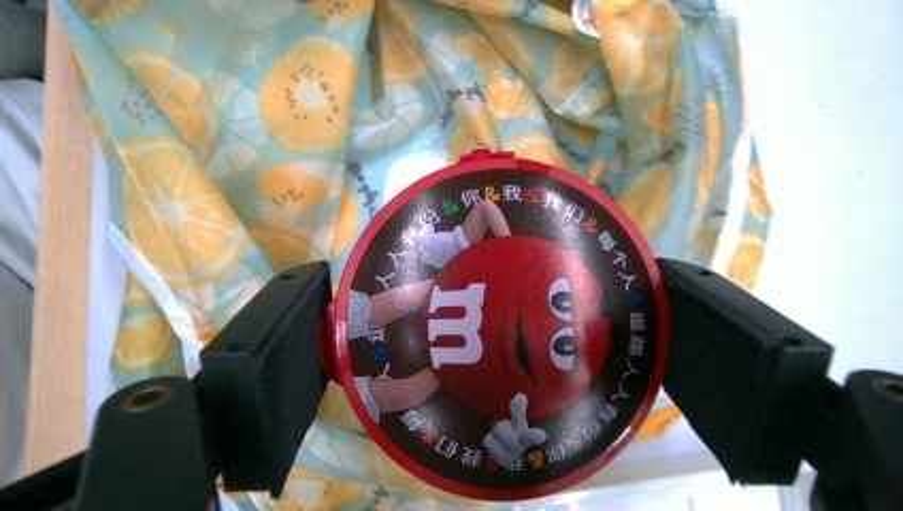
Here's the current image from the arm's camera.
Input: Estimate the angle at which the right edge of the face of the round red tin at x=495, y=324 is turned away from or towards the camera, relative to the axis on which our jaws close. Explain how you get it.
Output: Normal (right, down, forward): (0.04, -0.01, -1.00)
Line between the fingertips: (1.00, 0.01, 0.01)
Result: 2 deg away
